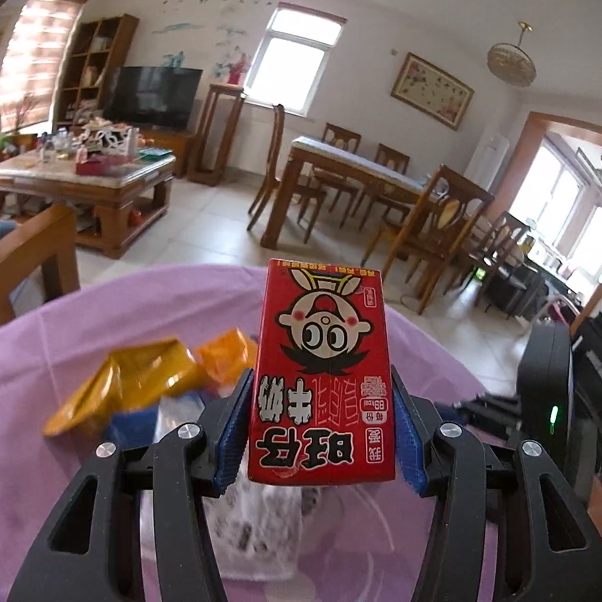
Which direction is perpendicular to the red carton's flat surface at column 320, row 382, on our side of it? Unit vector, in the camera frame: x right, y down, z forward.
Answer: (0.06, -0.53, -0.84)
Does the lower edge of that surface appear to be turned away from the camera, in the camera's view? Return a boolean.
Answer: False
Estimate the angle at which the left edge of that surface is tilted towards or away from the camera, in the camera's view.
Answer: Towards by 7°.
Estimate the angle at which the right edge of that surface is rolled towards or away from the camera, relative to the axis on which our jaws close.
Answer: Away by 5°.
